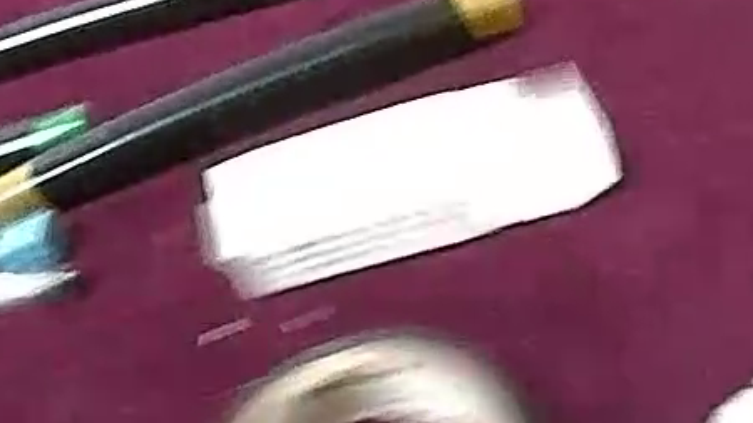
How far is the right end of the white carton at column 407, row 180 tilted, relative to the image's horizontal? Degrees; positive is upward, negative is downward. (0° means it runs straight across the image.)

18

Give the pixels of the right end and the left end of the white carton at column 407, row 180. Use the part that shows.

column 610, row 120 and column 203, row 249

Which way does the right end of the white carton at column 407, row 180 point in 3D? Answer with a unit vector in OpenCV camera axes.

(0.94, -0.34, -0.03)

